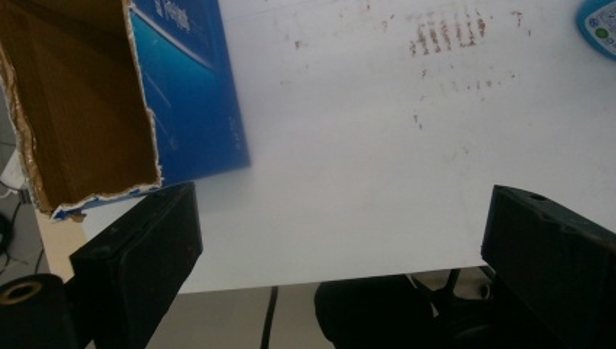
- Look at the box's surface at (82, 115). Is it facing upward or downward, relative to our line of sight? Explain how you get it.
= Normal (right, down, forward): (0.97, -0.16, -0.20)
Result: up
